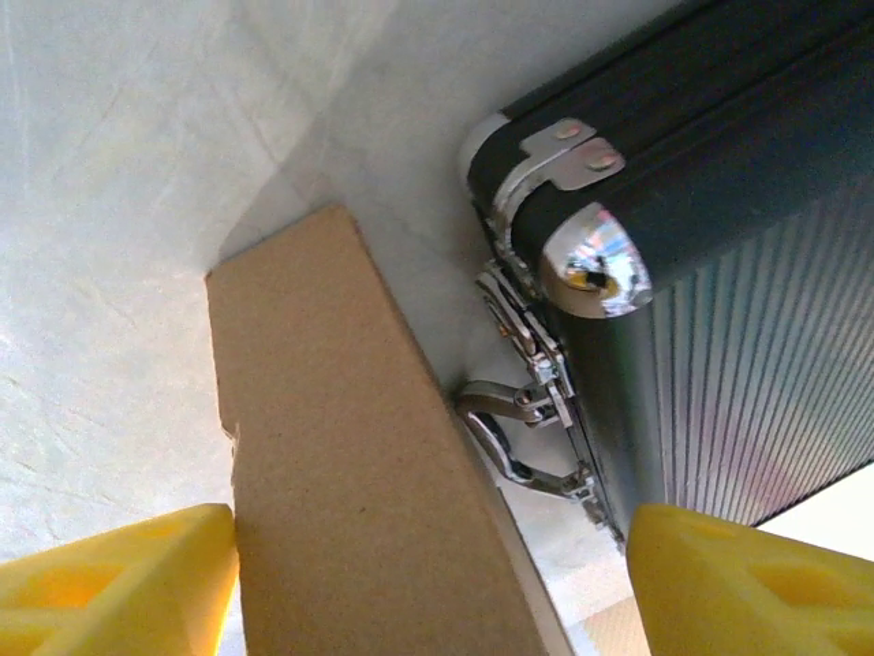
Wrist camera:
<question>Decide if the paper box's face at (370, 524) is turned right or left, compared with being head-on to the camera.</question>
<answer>left</answer>
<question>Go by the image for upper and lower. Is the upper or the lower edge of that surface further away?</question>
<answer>the upper edge</answer>
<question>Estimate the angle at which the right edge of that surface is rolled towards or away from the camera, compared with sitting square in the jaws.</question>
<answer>towards the camera by 18°</answer>
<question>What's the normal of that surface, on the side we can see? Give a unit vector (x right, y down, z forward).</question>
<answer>(-0.30, -0.58, -0.75)</answer>
